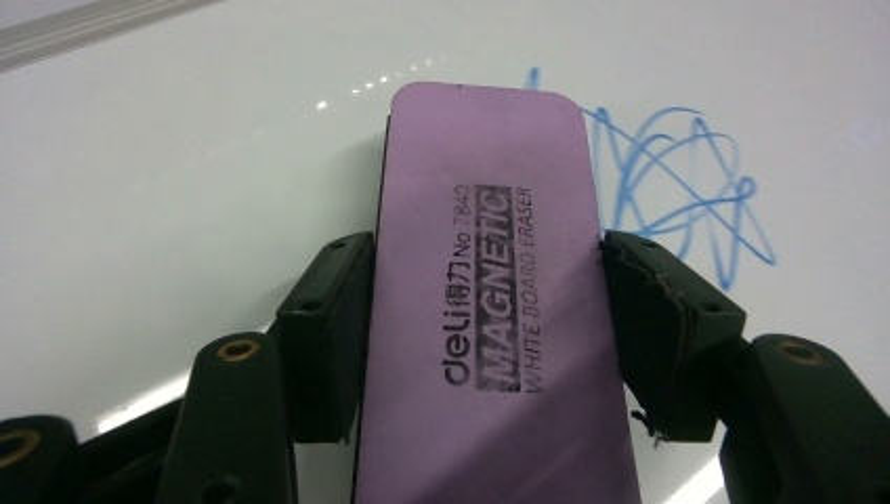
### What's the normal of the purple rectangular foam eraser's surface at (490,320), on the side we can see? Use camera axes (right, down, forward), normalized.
x=0.09, y=-0.43, z=-0.90

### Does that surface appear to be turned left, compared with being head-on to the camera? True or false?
false

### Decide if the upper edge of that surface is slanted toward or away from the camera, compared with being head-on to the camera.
away

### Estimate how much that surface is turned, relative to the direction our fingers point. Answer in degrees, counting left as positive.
-7

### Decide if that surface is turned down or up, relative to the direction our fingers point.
up

